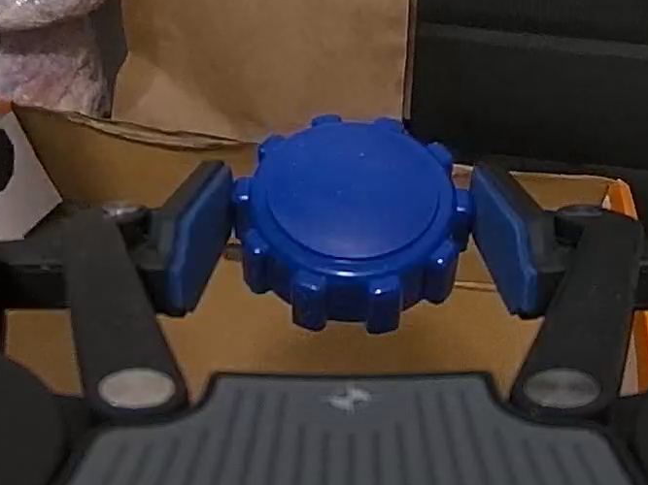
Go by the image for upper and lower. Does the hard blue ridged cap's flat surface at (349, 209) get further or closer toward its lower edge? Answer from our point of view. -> closer
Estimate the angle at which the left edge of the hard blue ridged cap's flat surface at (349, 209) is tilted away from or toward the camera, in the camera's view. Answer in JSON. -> {"direction": "toward", "degrees": 7}
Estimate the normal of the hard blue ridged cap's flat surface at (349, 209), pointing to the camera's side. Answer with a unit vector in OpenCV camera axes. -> [0.07, -0.59, -0.81]
